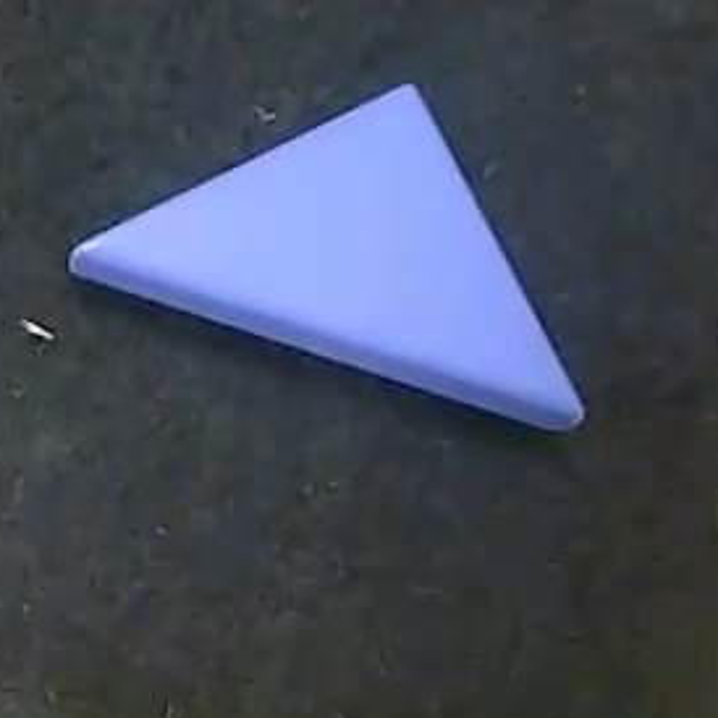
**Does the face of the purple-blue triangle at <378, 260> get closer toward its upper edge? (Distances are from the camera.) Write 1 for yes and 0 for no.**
0

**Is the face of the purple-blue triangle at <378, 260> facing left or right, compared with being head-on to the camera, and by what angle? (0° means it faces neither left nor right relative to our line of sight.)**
21° right

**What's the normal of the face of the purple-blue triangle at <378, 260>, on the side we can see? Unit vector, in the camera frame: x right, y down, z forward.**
(0.33, -0.20, -0.92)

